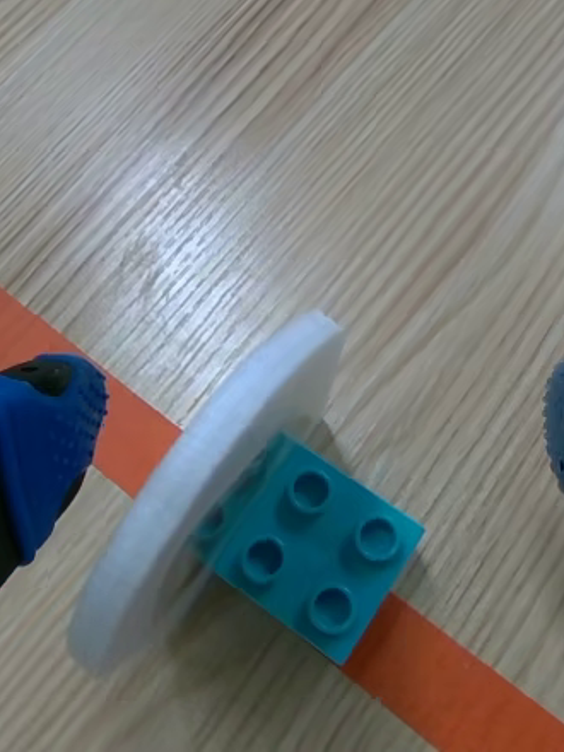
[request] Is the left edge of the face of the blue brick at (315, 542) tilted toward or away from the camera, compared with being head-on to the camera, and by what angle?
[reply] Toward by 5°.
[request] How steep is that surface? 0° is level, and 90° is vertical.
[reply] 9°.
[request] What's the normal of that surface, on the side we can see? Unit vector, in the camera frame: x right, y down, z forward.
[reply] x=0.04, y=-0.18, z=-0.98
